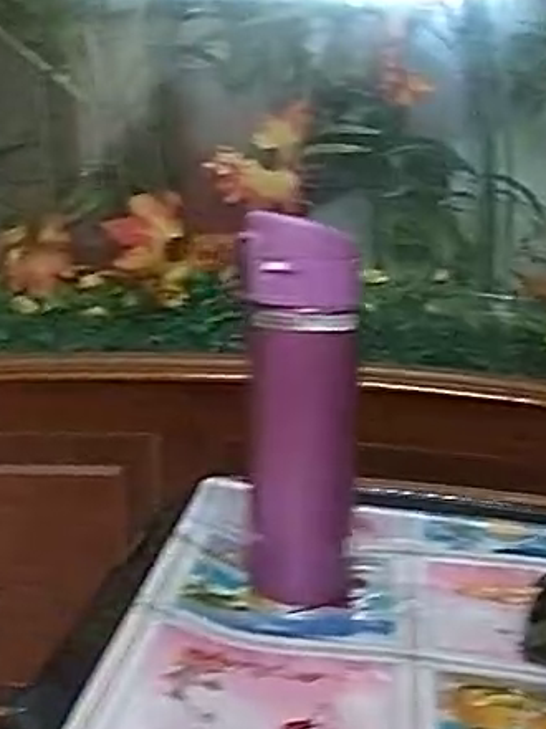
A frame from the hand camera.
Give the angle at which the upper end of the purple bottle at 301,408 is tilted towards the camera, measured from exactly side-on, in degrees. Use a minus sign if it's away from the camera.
14
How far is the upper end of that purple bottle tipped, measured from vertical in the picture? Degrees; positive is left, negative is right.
0
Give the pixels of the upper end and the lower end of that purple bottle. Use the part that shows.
297,212 and 297,606
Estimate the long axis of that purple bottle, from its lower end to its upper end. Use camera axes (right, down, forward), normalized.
[0.00, -0.98, -0.19]
